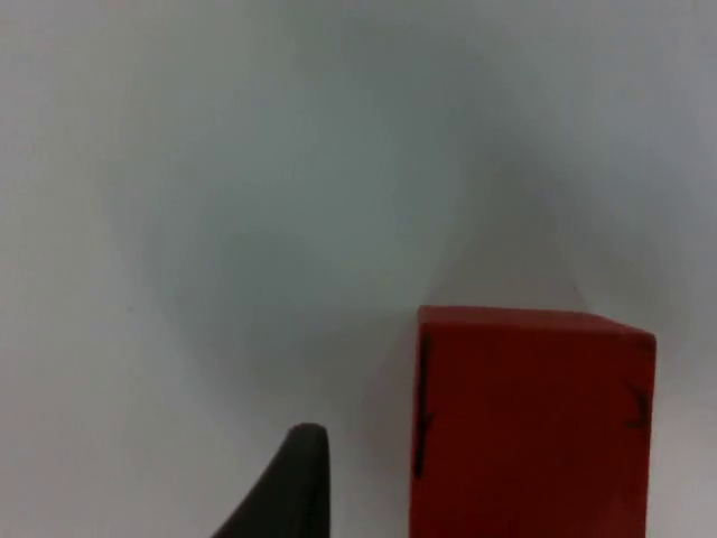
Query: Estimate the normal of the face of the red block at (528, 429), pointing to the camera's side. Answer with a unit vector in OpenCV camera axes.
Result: x=-0.10, y=-0.06, z=-0.99
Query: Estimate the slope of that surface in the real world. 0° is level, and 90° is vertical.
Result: 1 deg
